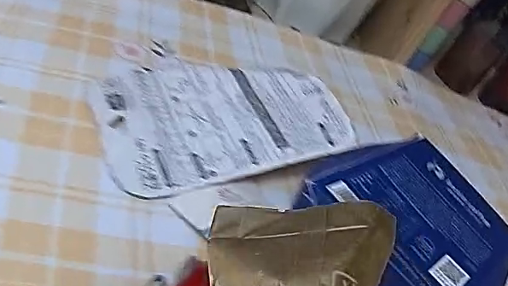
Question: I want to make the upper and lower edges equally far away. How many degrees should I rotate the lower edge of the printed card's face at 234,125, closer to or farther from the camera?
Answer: Turn it 44° farther from the camera

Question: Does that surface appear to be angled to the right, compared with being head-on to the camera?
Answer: Yes

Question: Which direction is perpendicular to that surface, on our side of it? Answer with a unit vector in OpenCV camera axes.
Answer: (0.14, -0.66, -0.73)

